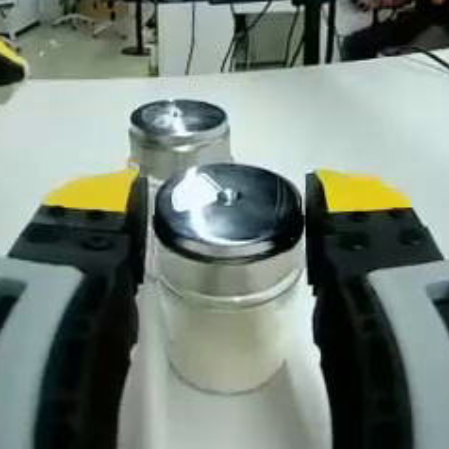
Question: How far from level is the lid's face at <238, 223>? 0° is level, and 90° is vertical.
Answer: 12°

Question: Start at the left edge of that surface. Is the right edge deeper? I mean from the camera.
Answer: yes

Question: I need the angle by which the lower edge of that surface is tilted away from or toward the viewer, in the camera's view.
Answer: 41° toward

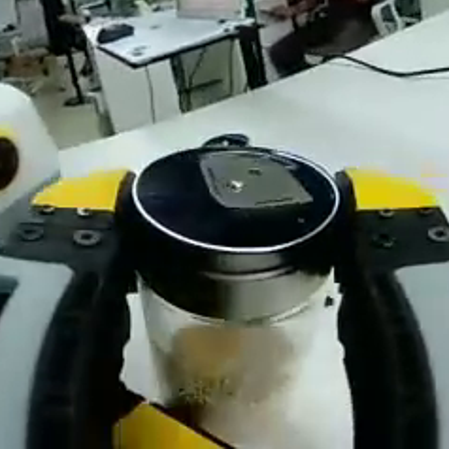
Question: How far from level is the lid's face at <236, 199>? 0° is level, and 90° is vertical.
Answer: 15°

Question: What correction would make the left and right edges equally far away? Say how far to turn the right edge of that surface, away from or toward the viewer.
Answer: turn it 5° toward the viewer

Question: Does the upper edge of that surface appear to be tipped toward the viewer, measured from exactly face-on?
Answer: no

